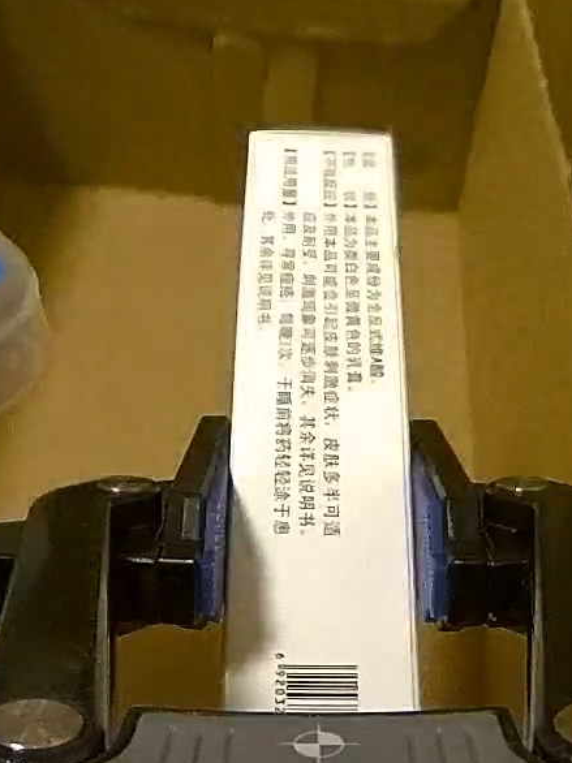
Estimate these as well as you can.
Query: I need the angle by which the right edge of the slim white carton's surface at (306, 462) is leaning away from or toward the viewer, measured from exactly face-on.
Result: 1 deg away
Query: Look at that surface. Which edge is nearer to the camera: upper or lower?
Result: lower
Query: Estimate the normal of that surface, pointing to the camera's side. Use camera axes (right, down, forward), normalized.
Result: (0.00, -0.46, -0.89)
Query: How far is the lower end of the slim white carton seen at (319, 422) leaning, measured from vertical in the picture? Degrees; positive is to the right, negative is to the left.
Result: 1
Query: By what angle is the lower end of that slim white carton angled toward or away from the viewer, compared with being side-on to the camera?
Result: 27 deg toward
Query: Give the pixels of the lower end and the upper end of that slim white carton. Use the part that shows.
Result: (323, 713) and (314, 129)
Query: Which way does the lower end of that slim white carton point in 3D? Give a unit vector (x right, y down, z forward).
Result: (0.00, 0.89, -0.46)
